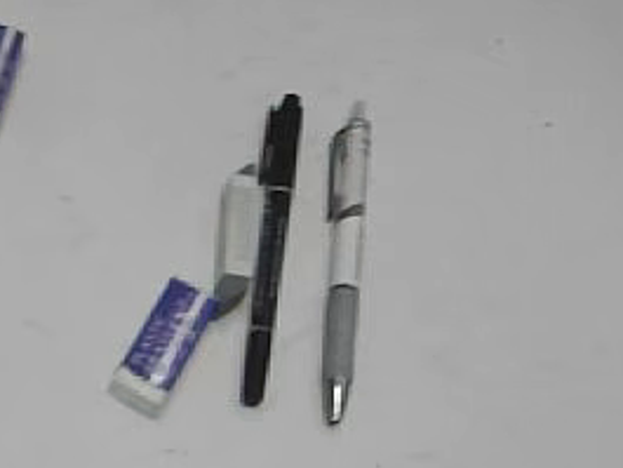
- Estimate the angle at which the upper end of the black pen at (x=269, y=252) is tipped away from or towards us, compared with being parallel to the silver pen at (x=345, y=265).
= 0°
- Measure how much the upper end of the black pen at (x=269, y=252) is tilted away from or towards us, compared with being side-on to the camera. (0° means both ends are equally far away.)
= away from us by 34°
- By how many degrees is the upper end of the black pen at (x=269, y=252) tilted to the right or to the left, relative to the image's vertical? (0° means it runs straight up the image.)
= to the right by 6°
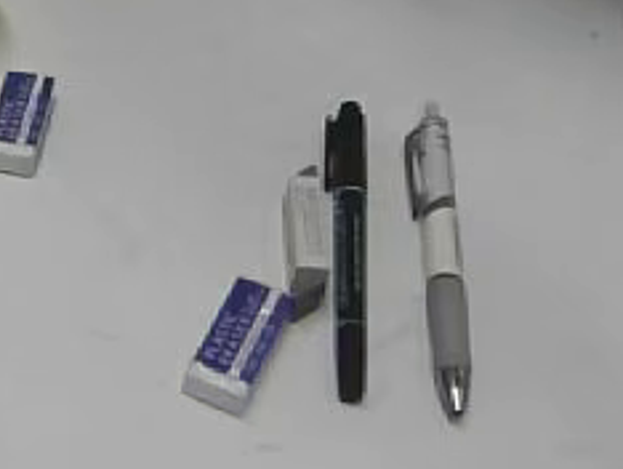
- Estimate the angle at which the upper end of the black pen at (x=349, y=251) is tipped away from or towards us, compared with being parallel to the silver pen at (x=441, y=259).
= towards us by 2°
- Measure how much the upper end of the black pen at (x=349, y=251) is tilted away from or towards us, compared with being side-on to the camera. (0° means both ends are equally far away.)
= away from us by 42°
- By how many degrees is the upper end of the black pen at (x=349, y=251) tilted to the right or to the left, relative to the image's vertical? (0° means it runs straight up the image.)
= to the left by 2°
